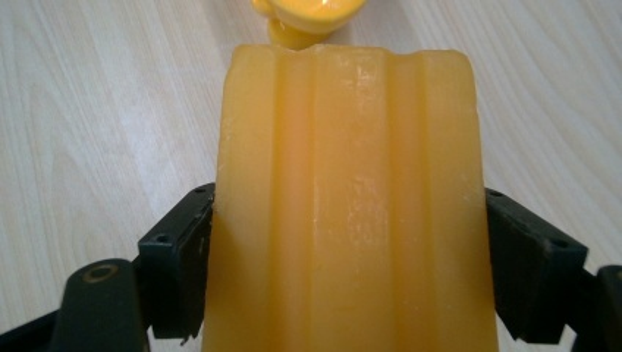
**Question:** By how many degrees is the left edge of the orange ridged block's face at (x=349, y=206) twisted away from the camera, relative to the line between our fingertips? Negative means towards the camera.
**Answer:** 0

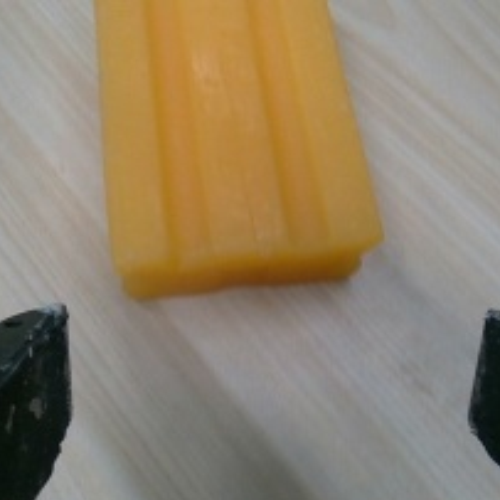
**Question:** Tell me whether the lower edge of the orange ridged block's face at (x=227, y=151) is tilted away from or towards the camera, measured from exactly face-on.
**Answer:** Towards the camera.

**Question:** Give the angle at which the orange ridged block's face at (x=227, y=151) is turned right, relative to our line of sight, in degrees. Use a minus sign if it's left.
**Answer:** 5

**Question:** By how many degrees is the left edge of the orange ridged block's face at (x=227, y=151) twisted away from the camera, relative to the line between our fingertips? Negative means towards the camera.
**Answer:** -3

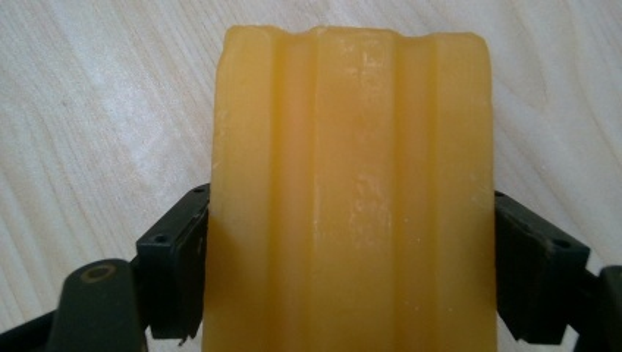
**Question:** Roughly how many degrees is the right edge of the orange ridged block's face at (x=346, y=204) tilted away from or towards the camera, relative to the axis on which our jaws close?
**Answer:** 0°.

